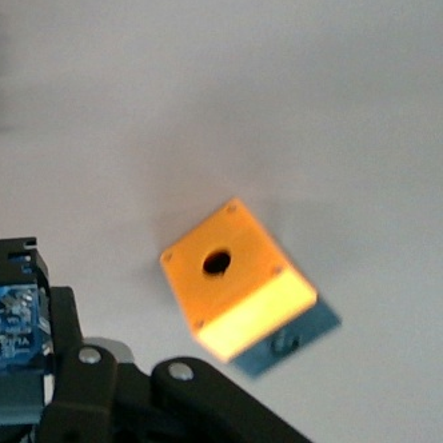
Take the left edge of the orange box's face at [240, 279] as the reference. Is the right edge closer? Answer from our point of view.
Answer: Yes.
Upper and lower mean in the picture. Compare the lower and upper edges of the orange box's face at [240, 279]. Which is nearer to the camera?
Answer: Lower.
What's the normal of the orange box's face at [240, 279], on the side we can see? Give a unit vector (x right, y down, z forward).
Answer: x=-0.53, y=-0.52, z=-0.68
